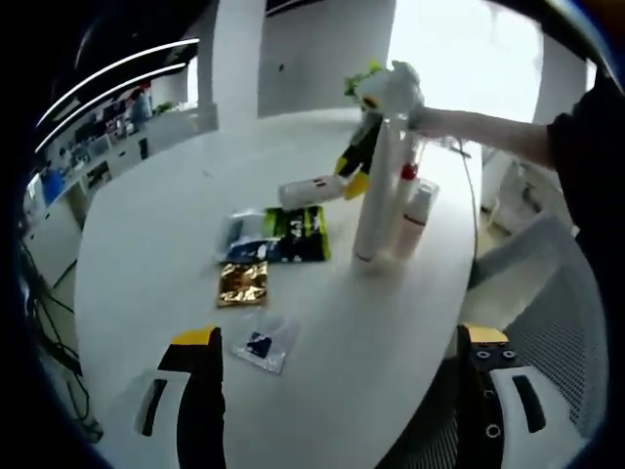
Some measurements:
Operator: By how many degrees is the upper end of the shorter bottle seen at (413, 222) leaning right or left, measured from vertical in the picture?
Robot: right by 20°
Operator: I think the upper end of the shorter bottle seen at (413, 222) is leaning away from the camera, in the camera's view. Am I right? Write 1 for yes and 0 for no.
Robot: 0
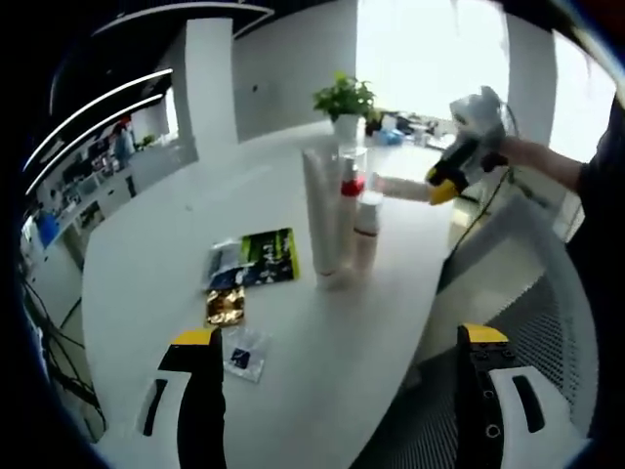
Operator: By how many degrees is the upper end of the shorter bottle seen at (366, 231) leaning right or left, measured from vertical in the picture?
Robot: right by 5°
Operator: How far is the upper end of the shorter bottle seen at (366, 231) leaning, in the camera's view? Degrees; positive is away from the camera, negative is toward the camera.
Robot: -34
